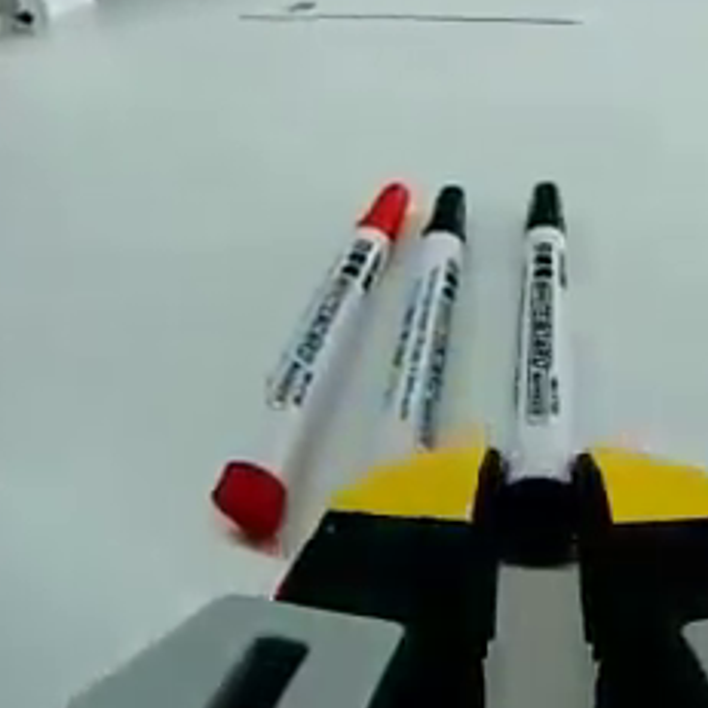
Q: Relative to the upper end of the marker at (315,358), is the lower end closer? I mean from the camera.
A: Yep
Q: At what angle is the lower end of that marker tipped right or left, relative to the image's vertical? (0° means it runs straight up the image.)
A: Left by 24 degrees
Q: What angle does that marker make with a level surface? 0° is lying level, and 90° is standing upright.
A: 1 degree
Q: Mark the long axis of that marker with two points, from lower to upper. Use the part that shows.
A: (240,535) and (397,182)
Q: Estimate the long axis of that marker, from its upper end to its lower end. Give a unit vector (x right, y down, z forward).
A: (-0.27, 0.68, -0.68)
